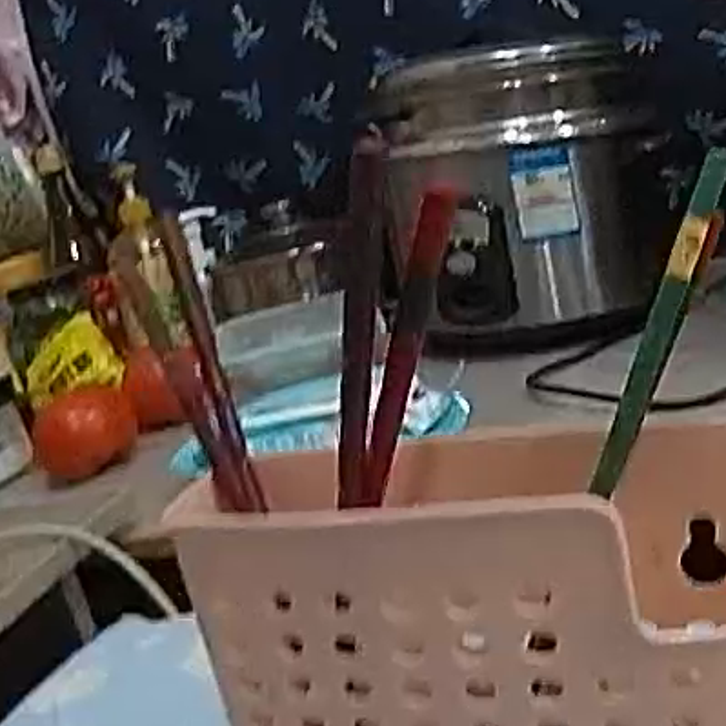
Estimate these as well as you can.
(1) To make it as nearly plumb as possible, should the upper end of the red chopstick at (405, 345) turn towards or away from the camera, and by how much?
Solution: turn it away from the camera by 13°
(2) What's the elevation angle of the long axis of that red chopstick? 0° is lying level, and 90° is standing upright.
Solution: 65°
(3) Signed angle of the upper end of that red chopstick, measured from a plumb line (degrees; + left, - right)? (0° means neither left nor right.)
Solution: -22
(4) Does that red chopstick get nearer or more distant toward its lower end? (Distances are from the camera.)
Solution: more distant
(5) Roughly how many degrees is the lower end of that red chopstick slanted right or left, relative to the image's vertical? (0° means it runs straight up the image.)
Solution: left by 12°
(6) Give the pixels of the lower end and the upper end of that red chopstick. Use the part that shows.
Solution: (371, 504) and (441, 187)
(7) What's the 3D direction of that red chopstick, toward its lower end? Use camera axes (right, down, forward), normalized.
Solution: x=-0.17, y=0.89, z=0.42
